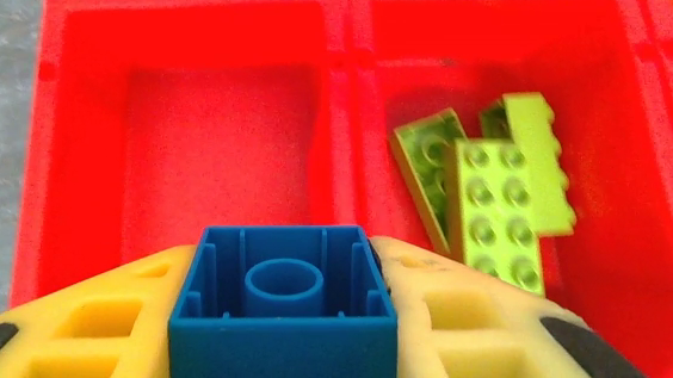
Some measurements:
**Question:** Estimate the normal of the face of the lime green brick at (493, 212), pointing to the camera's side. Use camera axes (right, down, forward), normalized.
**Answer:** (0.10, -0.06, -0.99)

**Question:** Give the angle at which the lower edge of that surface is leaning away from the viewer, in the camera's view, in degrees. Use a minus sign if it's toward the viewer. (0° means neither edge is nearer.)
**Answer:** -2

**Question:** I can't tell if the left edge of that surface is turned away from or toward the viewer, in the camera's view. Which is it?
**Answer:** toward

